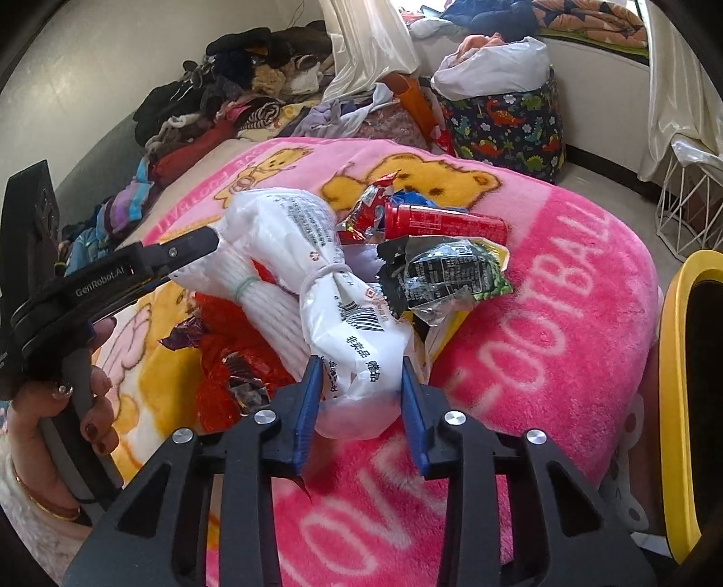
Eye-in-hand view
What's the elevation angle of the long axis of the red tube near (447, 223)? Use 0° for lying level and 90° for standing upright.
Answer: 13 degrees.
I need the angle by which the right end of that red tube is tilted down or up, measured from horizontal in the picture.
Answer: 6 degrees down.
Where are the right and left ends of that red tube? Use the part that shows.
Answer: (508, 231) and (384, 218)
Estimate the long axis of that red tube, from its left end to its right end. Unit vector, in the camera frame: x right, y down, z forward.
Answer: x=1.00, y=0.07, z=-0.07
